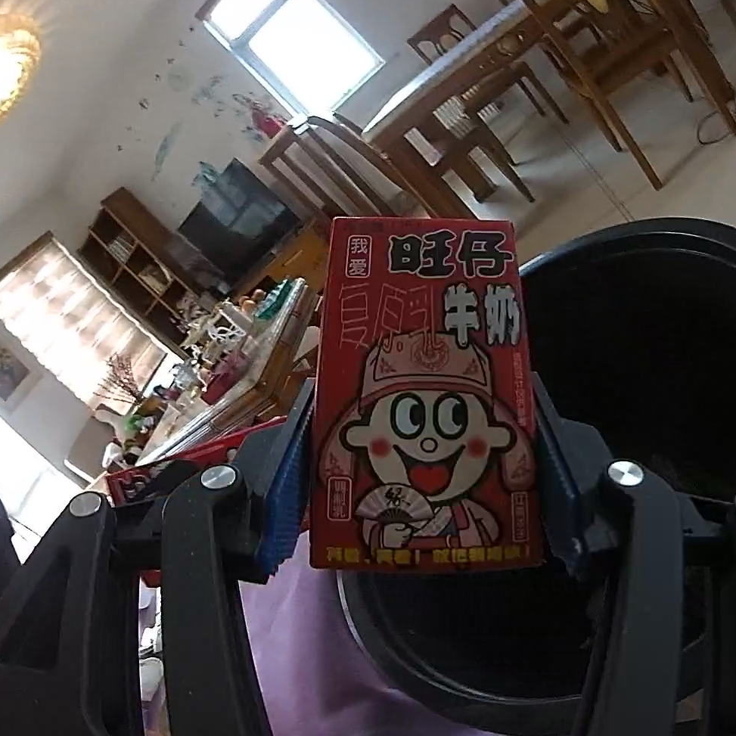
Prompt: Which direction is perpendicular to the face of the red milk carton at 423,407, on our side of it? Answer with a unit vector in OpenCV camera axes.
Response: x=-0.16, y=-0.24, z=-0.96

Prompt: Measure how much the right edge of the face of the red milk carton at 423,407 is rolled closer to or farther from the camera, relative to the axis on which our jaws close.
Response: closer by 3 degrees

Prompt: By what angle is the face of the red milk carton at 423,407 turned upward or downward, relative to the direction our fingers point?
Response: up by 40 degrees

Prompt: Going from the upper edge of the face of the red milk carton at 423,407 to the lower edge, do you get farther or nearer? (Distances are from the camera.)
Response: nearer

